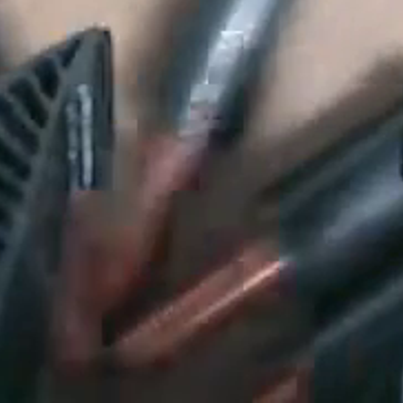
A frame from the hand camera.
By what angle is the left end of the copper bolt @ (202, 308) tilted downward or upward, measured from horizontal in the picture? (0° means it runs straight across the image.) downward by 34 degrees
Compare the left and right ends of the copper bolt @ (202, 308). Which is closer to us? the right end
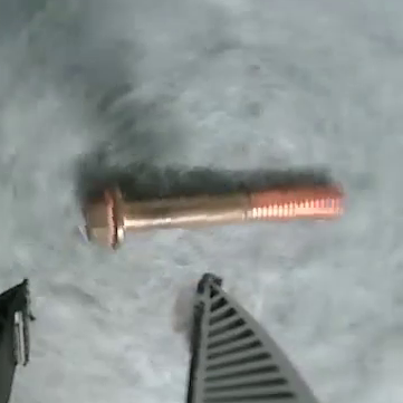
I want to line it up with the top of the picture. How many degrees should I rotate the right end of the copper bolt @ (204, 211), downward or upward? turn it downward by 5 degrees
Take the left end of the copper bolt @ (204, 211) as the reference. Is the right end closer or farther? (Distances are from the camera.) farther
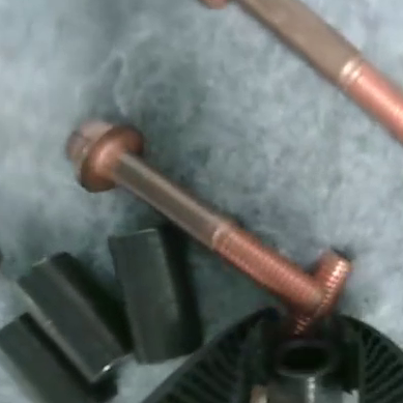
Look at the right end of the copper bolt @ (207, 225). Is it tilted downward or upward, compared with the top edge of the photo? downward
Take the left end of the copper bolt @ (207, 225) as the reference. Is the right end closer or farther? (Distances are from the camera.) closer
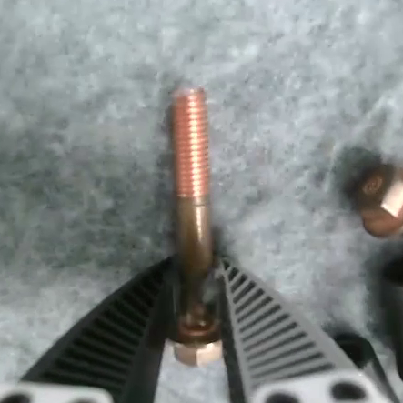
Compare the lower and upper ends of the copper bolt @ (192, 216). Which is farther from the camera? the lower end
